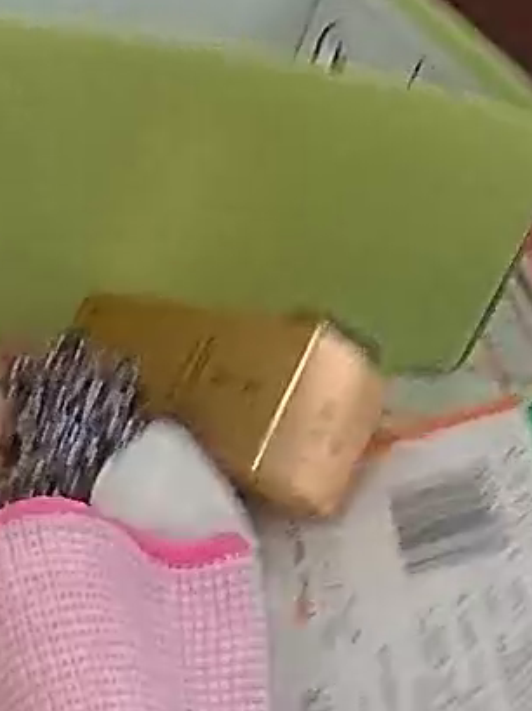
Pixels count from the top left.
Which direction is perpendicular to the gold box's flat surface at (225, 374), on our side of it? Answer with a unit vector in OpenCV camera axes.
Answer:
[-0.60, -0.44, -0.66]
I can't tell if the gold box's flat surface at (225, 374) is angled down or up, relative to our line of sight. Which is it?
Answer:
Up
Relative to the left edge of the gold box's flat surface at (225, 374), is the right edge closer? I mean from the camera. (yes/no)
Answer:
Yes
